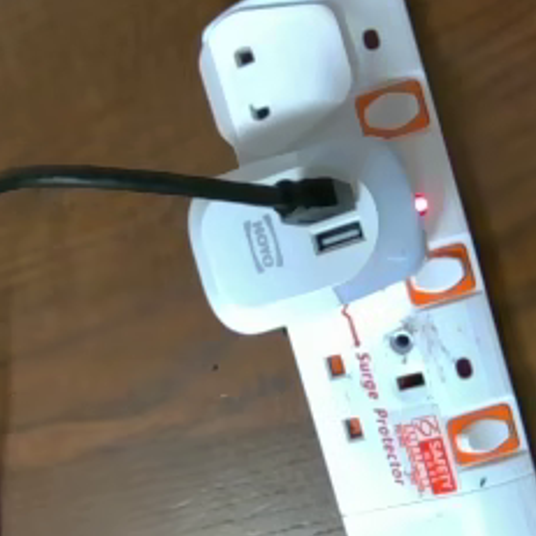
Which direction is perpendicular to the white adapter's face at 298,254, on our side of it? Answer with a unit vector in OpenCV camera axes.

[-0.20, 0.07, -0.98]

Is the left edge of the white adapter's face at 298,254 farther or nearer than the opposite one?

farther

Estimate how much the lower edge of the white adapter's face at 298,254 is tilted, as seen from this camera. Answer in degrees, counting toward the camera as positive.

-3

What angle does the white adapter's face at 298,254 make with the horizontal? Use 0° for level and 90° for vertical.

3°

